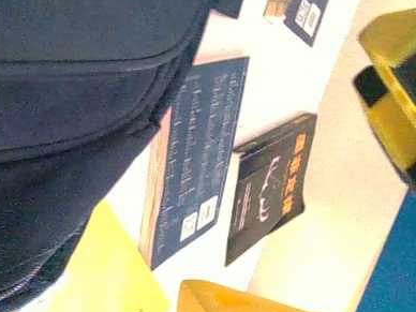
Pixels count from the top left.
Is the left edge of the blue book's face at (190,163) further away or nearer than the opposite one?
nearer
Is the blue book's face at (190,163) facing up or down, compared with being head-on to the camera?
down
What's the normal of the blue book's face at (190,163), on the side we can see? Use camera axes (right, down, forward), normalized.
x=0.85, y=0.31, z=-0.42
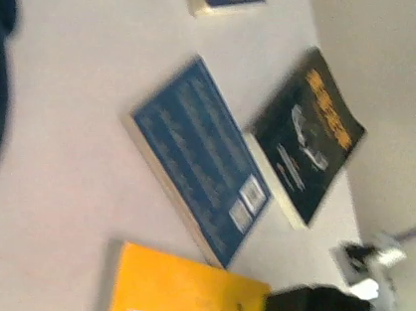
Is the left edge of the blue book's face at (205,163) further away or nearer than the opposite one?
nearer
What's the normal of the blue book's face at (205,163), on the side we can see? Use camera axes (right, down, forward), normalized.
x=0.77, y=-0.17, z=-0.62
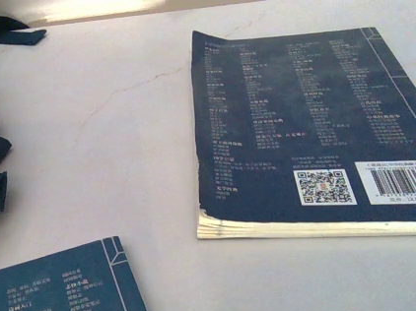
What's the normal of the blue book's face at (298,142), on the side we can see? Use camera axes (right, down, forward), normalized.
x=0.05, y=-0.76, z=-0.64
